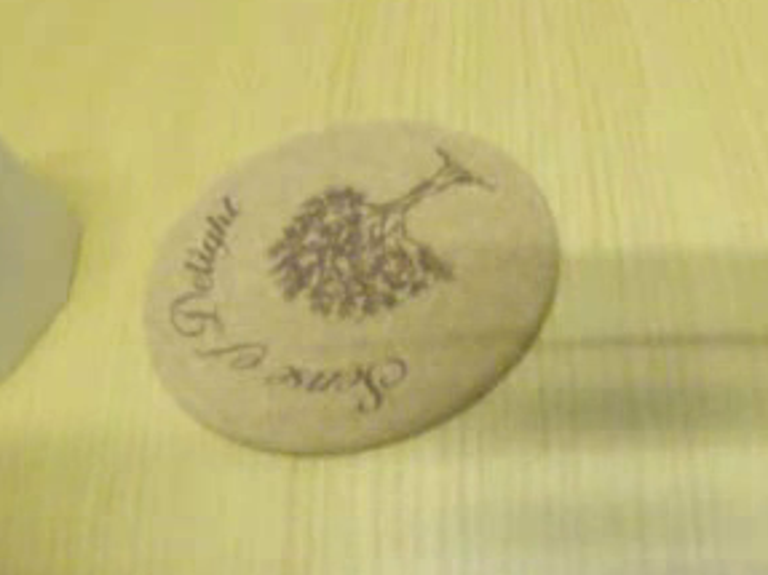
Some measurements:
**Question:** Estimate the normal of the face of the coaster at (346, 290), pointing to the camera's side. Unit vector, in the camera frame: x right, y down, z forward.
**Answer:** x=-0.18, y=-0.59, z=-0.79

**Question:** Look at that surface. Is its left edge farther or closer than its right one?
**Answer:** farther

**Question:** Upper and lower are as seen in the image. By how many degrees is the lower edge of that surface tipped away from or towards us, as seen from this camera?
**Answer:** towards us by 37°

